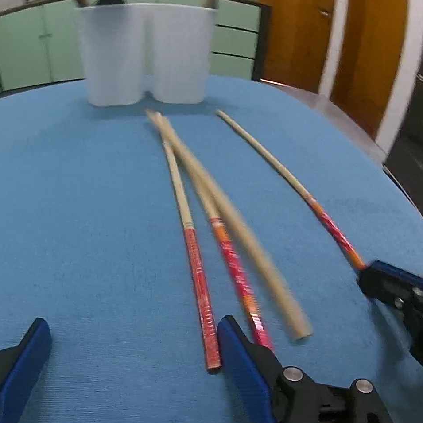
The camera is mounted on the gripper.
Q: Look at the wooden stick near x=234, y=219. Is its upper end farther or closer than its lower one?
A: farther
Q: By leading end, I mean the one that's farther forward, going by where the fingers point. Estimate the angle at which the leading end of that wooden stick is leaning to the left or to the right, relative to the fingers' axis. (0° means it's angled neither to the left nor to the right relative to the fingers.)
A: left by 20 deg
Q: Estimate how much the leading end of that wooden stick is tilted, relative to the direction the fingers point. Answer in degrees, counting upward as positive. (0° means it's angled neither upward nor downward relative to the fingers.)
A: 37
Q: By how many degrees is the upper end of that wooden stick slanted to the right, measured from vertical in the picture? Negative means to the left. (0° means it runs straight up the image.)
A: -35
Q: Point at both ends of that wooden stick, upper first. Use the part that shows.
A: x=147, y=110 and x=305, y=337
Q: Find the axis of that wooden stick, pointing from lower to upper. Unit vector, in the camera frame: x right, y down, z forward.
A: [-0.46, -0.68, 0.58]
